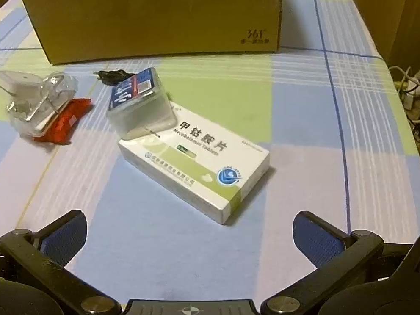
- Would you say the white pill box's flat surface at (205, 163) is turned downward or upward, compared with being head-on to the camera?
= Up
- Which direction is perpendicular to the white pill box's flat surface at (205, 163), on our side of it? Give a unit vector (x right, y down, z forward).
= (-0.05, -0.60, -0.80)
